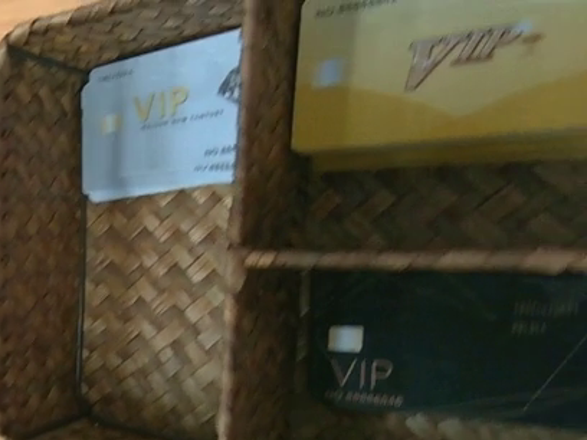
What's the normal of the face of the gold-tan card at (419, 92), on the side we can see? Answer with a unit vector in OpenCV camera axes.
[-0.26, -0.04, -0.97]
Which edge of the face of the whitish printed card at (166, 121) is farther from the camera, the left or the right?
The left edge.
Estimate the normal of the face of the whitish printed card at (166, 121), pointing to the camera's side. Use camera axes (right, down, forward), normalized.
[-0.29, 0.03, -0.96]
